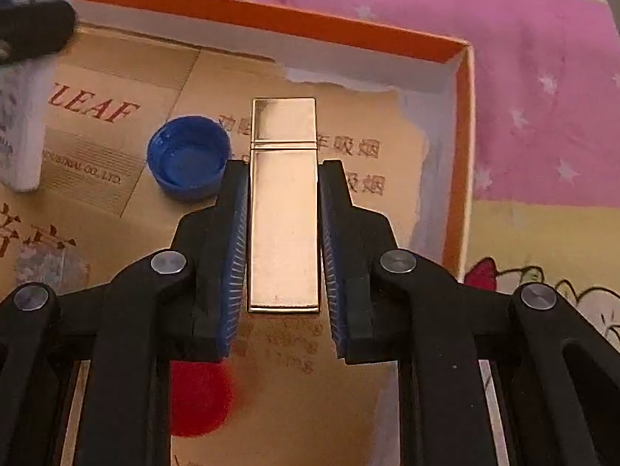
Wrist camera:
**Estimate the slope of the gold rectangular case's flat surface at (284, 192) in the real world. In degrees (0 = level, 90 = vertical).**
1 deg

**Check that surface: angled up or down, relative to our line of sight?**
up

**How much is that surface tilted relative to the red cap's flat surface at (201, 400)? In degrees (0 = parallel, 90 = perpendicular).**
9 deg

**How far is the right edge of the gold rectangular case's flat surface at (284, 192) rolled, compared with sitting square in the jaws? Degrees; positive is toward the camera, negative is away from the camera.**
2

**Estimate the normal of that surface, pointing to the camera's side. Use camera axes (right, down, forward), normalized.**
(0.01, -0.28, -0.96)

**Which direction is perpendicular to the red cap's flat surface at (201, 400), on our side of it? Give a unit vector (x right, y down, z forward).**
(-0.02, -0.12, -0.99)

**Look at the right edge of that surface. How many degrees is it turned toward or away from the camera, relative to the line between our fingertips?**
toward the camera by 4 deg

